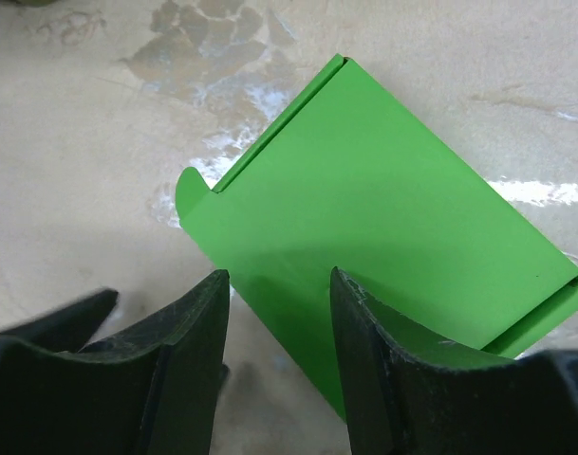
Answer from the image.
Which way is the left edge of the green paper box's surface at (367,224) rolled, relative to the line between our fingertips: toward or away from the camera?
away from the camera
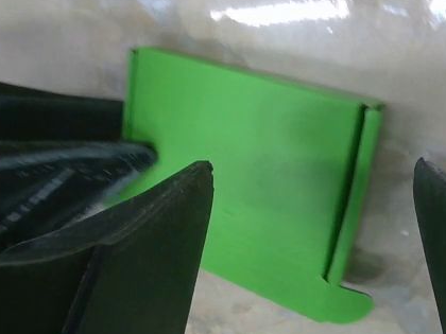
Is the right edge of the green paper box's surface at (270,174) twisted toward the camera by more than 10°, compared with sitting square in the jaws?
yes
